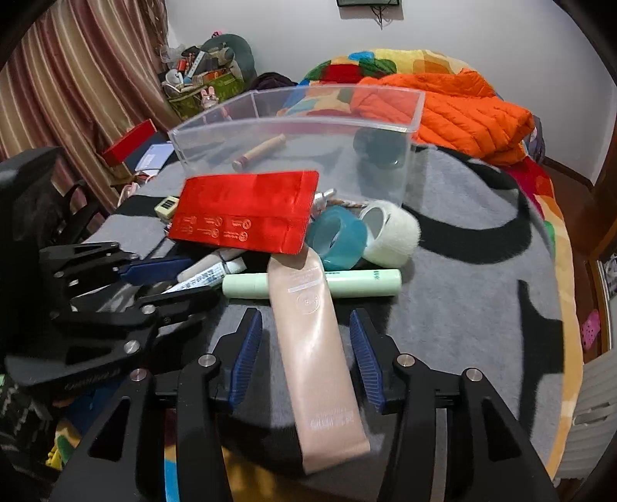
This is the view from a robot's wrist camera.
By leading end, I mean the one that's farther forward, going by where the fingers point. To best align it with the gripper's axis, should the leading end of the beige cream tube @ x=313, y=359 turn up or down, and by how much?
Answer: Turn it 38 deg down.
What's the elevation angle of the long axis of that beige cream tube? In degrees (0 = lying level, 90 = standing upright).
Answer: 4 deg.
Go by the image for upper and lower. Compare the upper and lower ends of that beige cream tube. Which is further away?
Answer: The upper end.
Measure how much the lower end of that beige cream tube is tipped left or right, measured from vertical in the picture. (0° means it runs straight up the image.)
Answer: 12 deg right.
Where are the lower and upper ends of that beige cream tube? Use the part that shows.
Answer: x=338, y=467 and x=290, y=249
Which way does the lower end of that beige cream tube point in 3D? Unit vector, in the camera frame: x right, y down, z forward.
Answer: (0.20, 0.77, -0.61)
